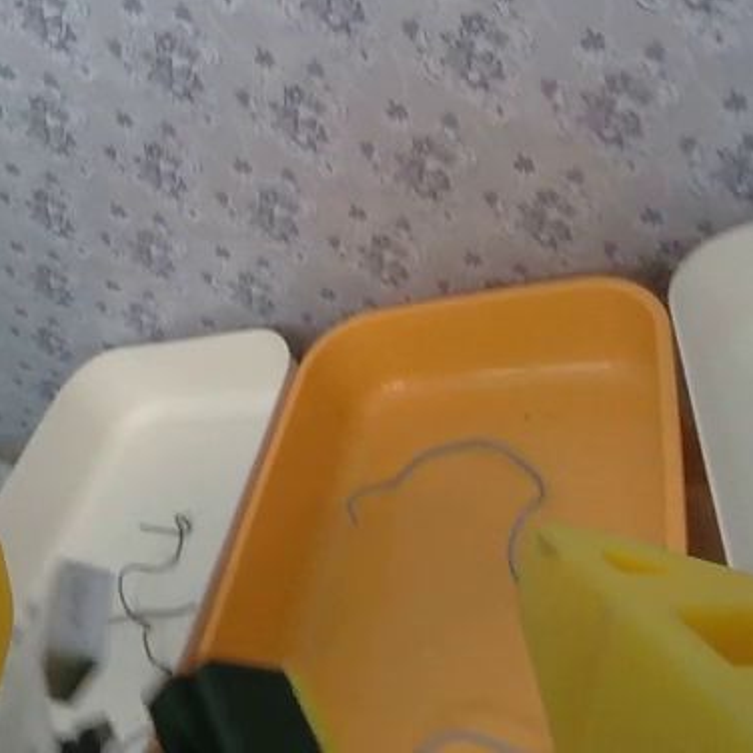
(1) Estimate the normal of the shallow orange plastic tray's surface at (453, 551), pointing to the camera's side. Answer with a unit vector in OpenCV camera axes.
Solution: [-0.41, -0.60, -0.68]
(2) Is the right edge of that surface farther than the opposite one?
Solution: No
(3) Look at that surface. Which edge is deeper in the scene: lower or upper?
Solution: The upper edge
